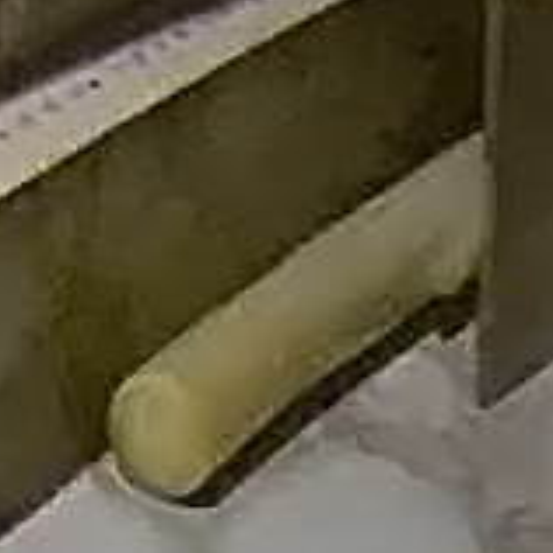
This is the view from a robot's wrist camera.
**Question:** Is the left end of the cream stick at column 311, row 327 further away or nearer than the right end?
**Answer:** nearer

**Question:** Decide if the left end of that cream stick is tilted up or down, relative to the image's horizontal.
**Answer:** down

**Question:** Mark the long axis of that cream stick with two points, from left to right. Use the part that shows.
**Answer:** column 121, row 485 and column 506, row 177

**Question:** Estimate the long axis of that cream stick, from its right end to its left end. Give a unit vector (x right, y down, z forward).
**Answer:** [-0.49, 0.40, -0.78]

